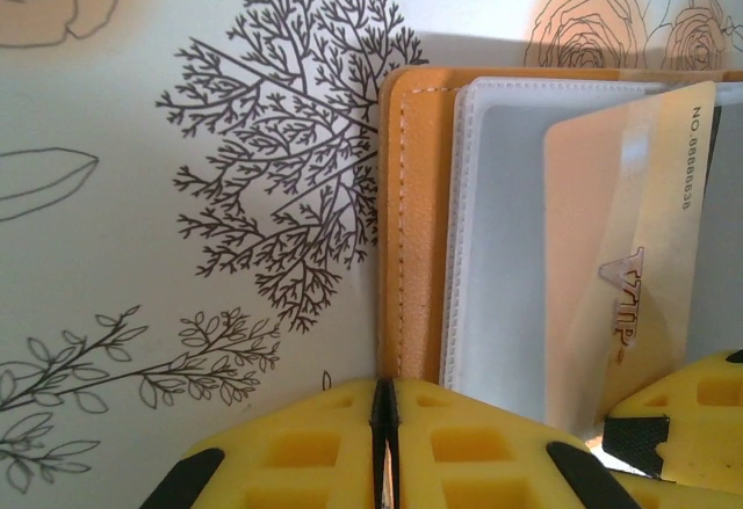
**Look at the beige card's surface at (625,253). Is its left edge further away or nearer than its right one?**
Nearer.

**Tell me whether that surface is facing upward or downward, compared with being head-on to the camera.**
Downward.

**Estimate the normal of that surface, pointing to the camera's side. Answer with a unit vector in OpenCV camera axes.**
[0.41, 0.33, -0.85]

